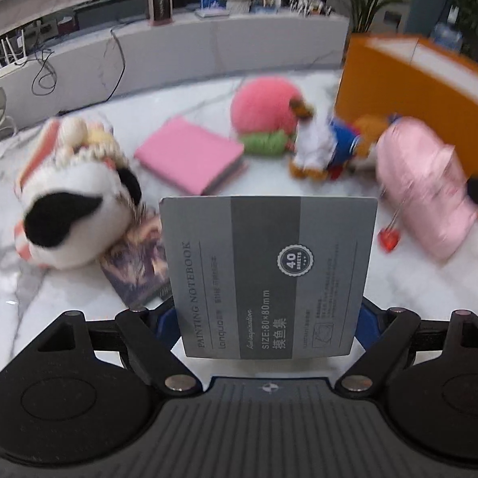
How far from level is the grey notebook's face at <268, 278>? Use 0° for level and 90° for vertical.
57 degrees

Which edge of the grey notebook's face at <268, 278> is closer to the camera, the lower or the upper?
The upper edge

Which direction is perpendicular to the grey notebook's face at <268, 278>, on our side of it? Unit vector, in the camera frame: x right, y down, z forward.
[-0.07, 0.35, -0.93]

